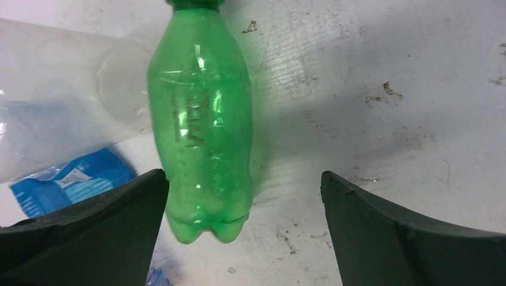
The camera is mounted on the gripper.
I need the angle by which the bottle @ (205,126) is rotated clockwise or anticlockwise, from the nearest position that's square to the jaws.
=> anticlockwise by 5°
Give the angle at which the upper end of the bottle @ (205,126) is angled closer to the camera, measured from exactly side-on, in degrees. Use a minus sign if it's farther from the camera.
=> 7
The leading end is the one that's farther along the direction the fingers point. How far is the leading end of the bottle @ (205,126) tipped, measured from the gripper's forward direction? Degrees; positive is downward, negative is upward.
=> -50
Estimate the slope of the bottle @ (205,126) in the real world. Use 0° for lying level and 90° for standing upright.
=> 5°
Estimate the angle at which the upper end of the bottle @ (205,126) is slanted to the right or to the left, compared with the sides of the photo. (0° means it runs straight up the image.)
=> left by 6°
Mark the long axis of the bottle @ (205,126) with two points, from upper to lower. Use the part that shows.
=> (192,0) and (217,244)
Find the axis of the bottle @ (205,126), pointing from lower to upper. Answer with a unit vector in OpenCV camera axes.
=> [-0.07, -0.98, -0.18]
